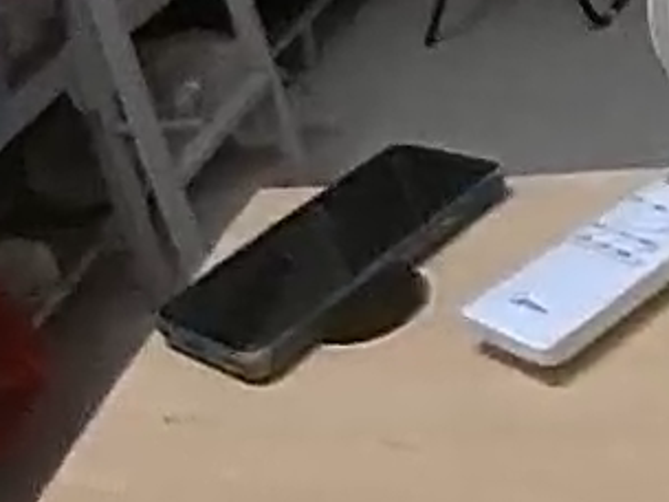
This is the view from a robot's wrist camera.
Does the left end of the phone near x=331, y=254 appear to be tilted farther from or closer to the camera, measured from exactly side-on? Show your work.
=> Ends: left x=179, y=363; right x=487, y=147
Axis, right to left (right, down, forward): x=-0.73, y=0.48, z=-0.48
Result: Closer to the camera
